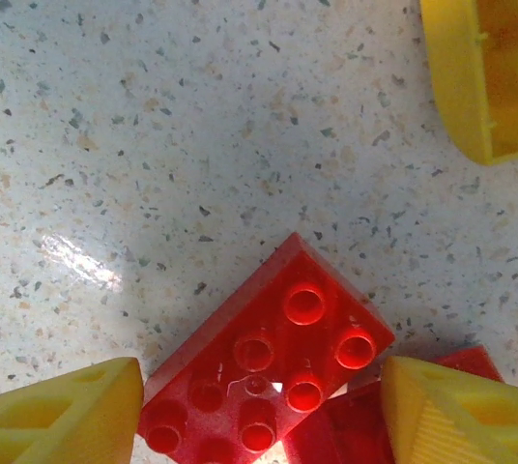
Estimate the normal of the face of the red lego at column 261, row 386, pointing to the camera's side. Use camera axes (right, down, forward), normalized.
[-0.08, 0.21, -0.98]
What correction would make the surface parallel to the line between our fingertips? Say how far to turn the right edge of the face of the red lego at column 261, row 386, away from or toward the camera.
Turn it away from the camera by 5 deg.
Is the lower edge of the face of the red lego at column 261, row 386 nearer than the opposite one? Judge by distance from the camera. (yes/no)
No.
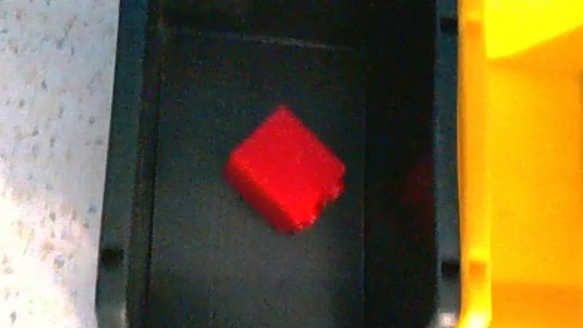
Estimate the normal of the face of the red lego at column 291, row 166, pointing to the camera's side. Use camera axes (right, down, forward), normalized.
[0.23, -0.23, -0.95]
